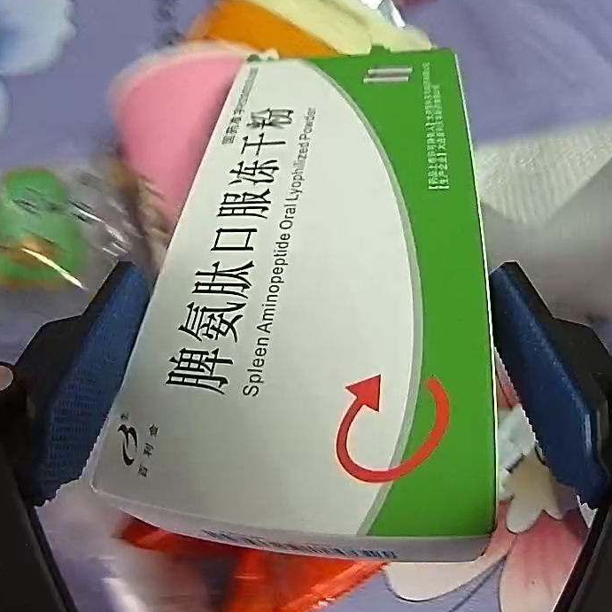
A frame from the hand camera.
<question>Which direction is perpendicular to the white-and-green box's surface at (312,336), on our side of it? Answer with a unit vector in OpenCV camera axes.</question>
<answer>(-0.19, -0.48, -0.85)</answer>
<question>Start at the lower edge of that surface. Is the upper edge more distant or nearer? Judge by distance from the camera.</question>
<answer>More distant</answer>
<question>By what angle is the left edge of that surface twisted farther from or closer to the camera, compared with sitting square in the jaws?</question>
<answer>Farther by 11°</answer>
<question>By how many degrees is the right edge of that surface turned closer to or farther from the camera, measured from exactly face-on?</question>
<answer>Closer by 12°</answer>
